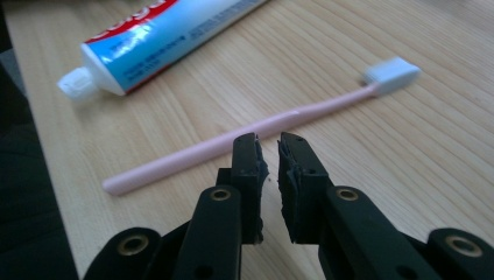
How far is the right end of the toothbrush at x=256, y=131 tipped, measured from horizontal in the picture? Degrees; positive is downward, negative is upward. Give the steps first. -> Ends: right x=419, y=70; left x=103, y=188
Result: -21
